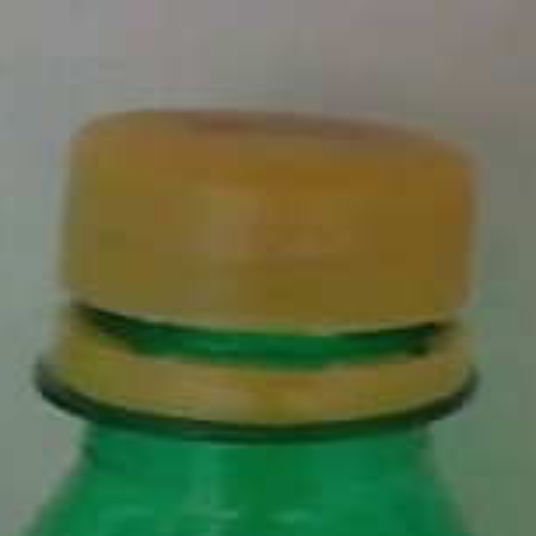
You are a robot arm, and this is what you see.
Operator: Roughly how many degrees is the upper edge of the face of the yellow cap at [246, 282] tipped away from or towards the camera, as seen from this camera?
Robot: towards by 1 degree
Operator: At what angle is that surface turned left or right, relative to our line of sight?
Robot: left by 16 degrees
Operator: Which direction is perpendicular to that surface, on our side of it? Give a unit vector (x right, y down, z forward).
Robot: (-0.26, 0.00, -0.97)
